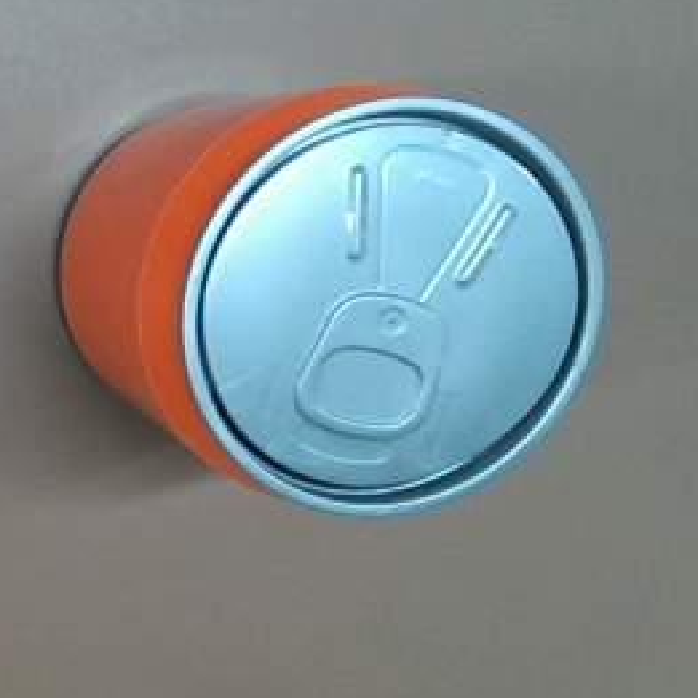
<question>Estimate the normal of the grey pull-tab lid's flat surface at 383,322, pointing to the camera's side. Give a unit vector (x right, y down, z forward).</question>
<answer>x=0.41, y=0.19, z=-0.89</answer>
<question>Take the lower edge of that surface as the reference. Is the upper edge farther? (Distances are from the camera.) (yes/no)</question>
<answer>no</answer>
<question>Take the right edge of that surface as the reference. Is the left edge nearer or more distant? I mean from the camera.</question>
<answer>nearer</answer>
